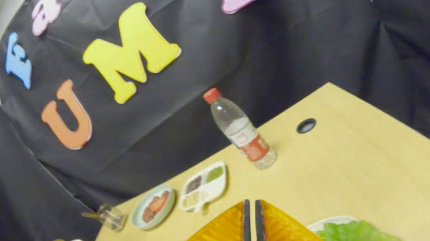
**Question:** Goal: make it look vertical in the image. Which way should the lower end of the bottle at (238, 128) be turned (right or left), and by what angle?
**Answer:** Turn it 39 deg left.

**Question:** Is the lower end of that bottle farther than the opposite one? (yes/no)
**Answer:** Yes.

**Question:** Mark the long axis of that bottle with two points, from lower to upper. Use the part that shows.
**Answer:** (269, 166) and (207, 90)

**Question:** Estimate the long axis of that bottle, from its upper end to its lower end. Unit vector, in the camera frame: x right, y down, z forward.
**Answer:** (0.58, 0.80, 0.17)

